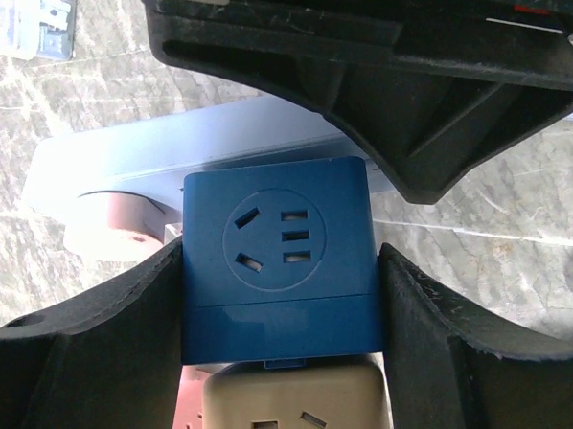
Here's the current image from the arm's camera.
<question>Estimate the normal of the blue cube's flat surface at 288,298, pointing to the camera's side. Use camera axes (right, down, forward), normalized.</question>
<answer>[-0.11, -0.21, -0.97]</answer>
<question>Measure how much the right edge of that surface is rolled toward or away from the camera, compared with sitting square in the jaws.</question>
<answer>toward by 4°</answer>
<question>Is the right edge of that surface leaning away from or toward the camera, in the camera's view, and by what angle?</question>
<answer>toward by 6°</answer>
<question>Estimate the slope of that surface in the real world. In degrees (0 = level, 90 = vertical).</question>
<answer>29°</answer>
